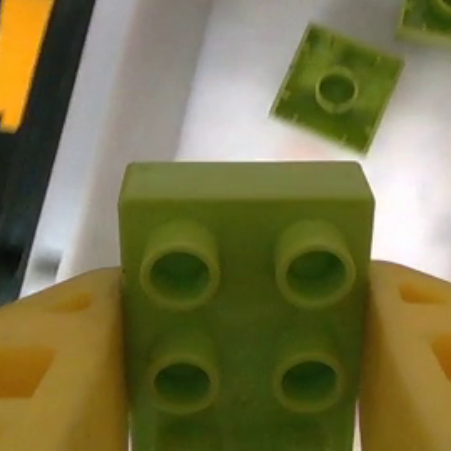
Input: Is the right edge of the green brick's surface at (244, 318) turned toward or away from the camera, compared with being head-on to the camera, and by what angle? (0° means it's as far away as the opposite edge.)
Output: Away by 2 degrees
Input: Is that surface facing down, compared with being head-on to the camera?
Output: Yes
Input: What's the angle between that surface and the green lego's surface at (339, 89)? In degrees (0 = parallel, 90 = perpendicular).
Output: 27 degrees
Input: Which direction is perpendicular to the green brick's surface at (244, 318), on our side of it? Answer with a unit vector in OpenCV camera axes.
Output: x=0.00, y=0.47, z=-0.88
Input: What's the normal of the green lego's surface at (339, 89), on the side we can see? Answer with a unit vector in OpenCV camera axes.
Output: x=-0.11, y=0.03, z=-0.99
